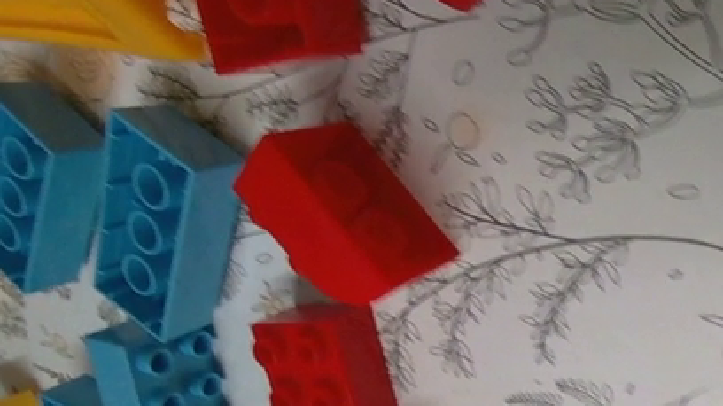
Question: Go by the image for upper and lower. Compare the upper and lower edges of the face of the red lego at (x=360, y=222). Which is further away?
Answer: the upper edge

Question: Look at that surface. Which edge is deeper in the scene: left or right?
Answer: the right edge

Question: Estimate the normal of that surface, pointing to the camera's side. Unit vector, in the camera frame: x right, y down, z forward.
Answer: (0.50, -0.66, -0.56)

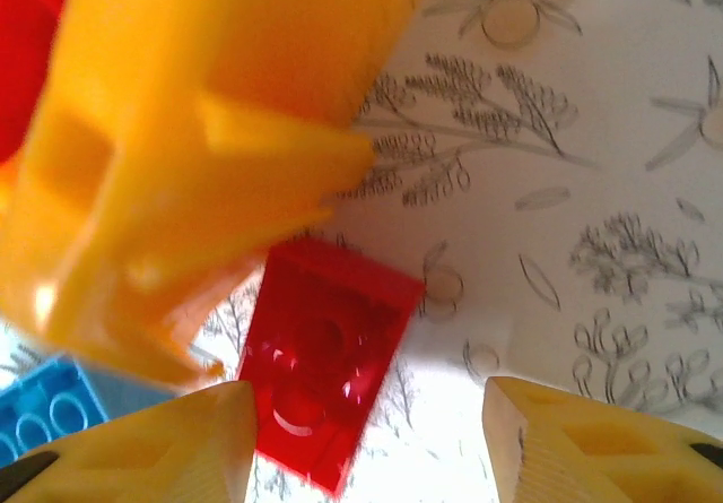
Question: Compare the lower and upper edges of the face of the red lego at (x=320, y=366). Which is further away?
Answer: the lower edge

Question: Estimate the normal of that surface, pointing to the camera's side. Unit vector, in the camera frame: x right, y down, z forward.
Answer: (-0.28, 0.15, -0.95)

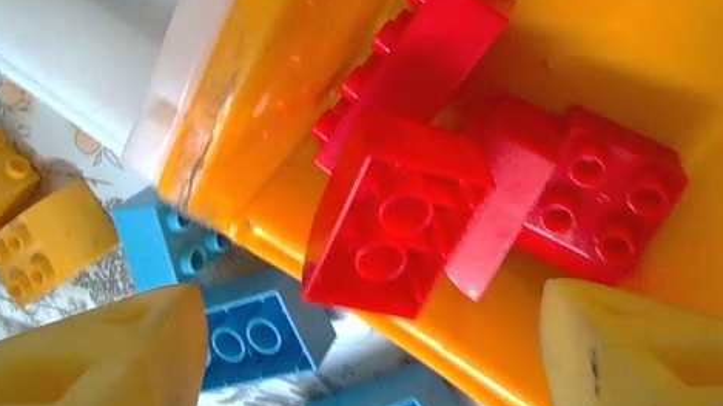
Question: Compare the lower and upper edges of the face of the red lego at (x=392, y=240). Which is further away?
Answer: the lower edge

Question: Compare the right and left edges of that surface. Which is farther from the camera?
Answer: the right edge

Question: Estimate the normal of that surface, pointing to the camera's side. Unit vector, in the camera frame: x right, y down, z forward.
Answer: (0.14, 0.60, -0.79)

